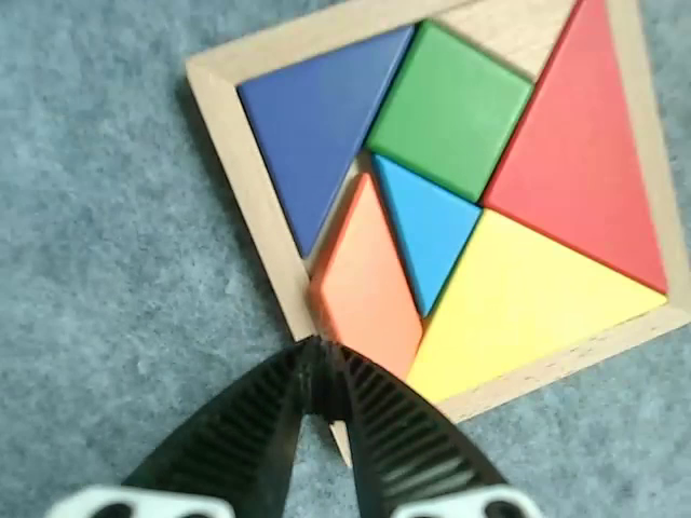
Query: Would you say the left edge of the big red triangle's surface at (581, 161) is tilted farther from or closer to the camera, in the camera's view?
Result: Closer to the camera.
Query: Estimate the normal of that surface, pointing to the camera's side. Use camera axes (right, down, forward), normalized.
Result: [0.15, 0.16, -0.98]
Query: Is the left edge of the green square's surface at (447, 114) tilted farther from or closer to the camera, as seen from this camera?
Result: Closer to the camera.
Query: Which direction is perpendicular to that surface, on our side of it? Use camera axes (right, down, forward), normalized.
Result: [0.13, 0.15, -0.98]
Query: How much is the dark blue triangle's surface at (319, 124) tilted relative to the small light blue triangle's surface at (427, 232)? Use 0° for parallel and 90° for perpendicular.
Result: 0°.
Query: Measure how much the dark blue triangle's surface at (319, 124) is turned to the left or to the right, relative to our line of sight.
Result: 4° to the right.
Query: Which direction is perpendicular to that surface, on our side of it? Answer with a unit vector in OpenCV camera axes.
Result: [0.13, 0.15, -0.98]
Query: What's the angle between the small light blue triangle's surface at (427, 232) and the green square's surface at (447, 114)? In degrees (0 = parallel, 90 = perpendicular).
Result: 1°.
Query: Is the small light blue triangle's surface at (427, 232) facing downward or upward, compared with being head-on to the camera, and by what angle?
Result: 5° downward.
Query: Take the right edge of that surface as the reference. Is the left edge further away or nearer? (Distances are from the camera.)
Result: Nearer.
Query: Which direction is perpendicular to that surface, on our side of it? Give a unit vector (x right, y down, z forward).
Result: [0.13, 0.14, -0.98]
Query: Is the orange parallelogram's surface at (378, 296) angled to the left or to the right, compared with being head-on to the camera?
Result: To the right.
